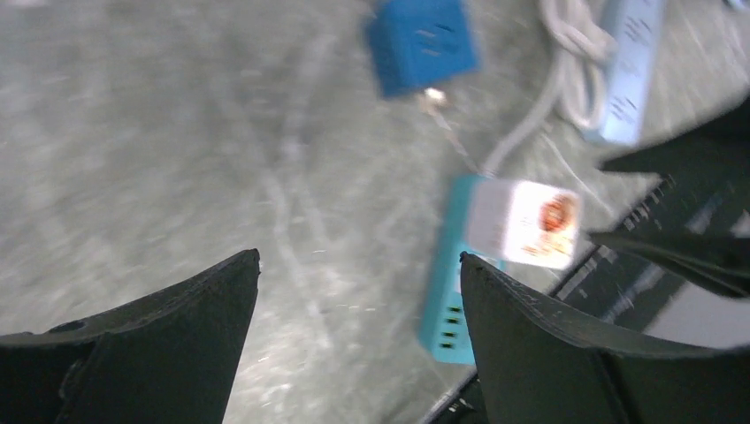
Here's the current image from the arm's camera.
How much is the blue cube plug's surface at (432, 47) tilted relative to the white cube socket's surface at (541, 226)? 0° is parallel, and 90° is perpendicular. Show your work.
Normal (right, down, forward): x=0.29, y=0.11, z=-0.95
Other normal: x=0.26, y=0.07, z=-0.96
Result: 3°
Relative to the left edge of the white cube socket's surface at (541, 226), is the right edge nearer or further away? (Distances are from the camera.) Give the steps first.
Normal (right, down, forward): x=0.26, y=0.07, z=-0.96
Result: Further away
